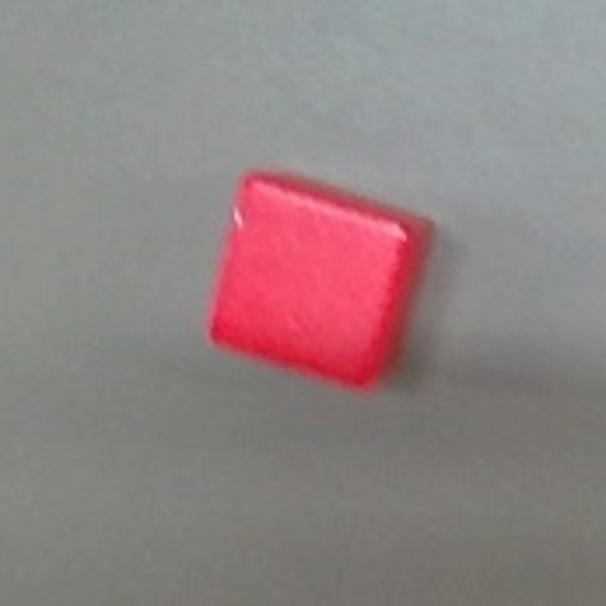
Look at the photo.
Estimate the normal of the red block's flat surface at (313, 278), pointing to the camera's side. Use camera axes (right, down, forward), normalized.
x=-0.18, y=0.08, z=-0.98
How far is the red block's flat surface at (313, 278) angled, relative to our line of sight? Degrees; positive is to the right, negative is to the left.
-10
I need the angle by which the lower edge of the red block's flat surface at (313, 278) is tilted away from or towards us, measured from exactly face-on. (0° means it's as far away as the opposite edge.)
away by 4°
